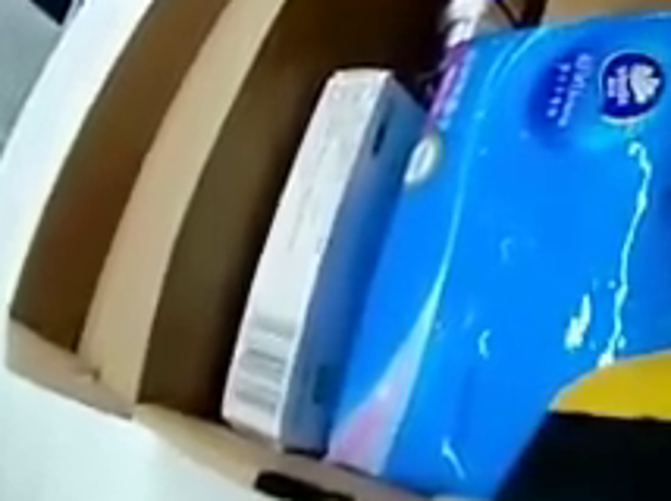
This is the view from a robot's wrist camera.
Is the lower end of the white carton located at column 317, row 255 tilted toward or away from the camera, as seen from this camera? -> Toward.
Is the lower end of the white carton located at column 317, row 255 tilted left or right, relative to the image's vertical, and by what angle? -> 18 degrees left.
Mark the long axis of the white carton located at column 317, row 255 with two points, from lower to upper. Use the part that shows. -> column 266, row 441 and column 388, row 74
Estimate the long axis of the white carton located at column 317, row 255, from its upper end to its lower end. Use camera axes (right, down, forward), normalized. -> x=-0.35, y=0.91, z=-0.25
